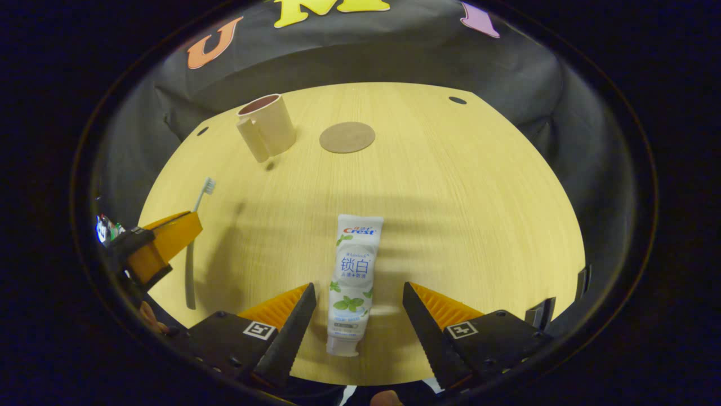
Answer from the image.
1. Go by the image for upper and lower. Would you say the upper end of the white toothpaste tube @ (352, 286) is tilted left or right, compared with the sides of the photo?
Right.
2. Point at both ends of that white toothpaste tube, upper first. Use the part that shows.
(362, 215) and (341, 356)
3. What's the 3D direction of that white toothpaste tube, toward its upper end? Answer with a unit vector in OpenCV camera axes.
(0.12, -0.80, 0.59)
